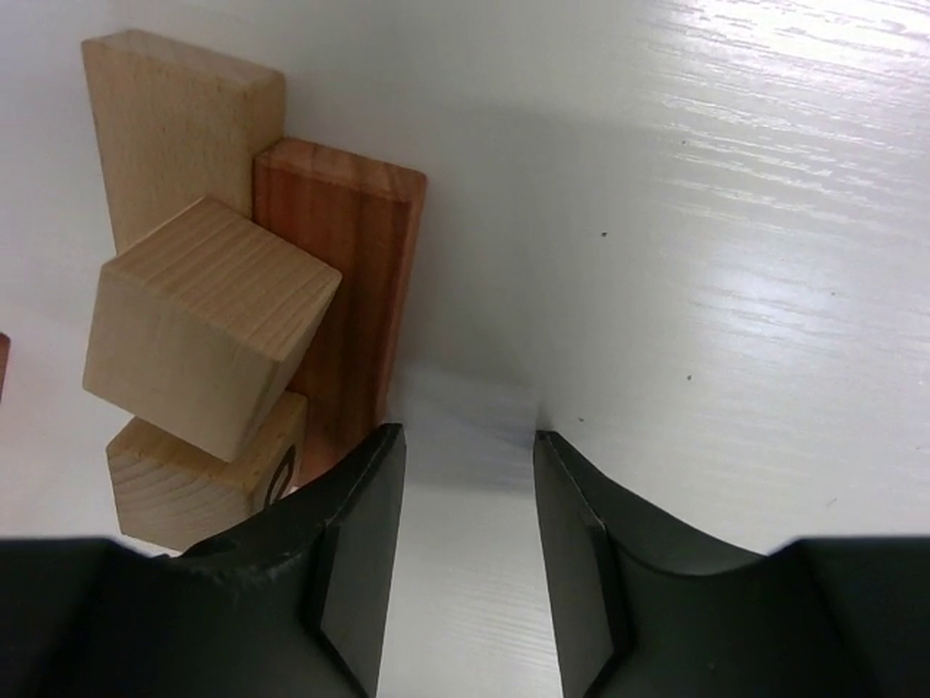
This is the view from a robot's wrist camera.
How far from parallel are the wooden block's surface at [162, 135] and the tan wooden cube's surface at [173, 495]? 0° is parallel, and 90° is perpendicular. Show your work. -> Normal (right, down, forward): (-0.20, 0.52, -0.83)
Other normal: (-0.17, 0.53, -0.83)
Result: 2 degrees
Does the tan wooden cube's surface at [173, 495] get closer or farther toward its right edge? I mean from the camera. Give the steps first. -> Normal (right, down, forward): (-0.17, 0.53, -0.83)
Result: closer
